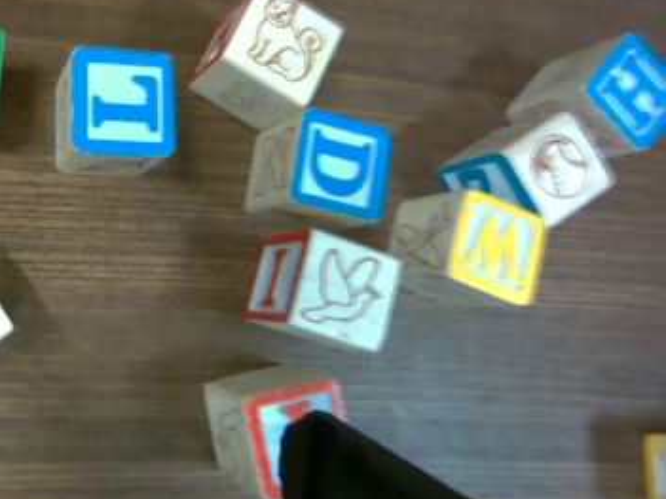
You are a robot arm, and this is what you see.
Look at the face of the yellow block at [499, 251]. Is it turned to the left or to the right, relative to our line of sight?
right

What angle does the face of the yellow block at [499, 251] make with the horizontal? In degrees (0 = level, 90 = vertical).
3°

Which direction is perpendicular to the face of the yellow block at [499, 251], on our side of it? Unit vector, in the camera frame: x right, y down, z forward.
[0.49, -0.08, -0.87]

